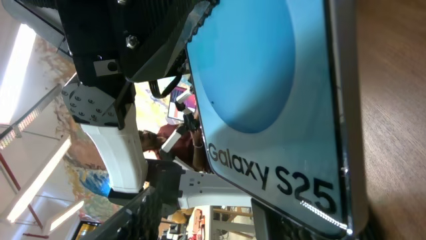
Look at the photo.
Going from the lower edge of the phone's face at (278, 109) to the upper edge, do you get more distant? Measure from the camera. No.
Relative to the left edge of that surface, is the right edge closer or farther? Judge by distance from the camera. Closer.
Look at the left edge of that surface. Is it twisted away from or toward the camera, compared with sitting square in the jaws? Away.
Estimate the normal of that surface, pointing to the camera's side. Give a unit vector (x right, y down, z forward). (-0.85, 0.25, -0.47)
